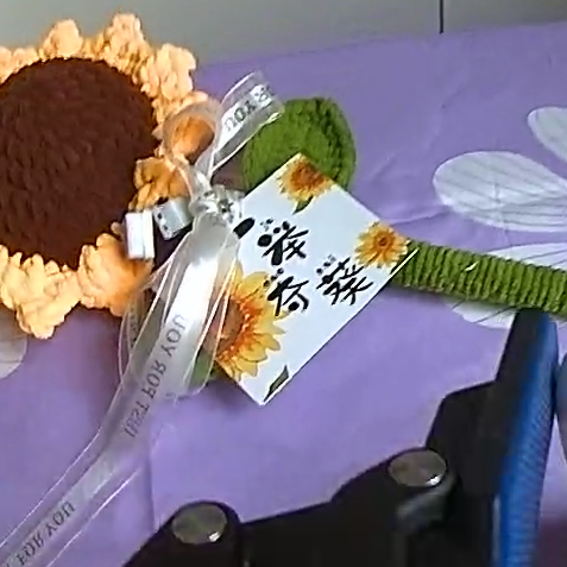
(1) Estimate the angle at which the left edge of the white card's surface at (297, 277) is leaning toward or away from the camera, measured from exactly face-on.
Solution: 10 degrees away from the camera
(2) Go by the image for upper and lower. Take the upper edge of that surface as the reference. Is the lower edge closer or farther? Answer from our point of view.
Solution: Closer
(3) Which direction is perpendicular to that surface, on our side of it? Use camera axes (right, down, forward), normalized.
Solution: [-0.17, -0.48, -0.86]
